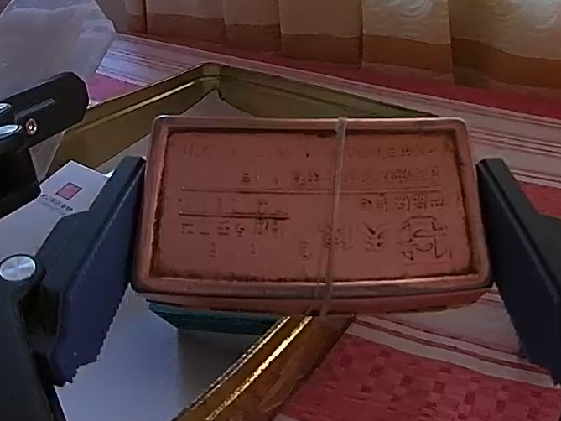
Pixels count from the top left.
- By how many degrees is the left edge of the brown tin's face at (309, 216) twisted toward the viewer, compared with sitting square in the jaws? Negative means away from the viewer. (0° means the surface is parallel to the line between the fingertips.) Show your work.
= Normal (right, down, forward): [-0.03, -0.35, -0.94]
Line between the fingertips: [1.00, 0.01, -0.05]
Result: 1
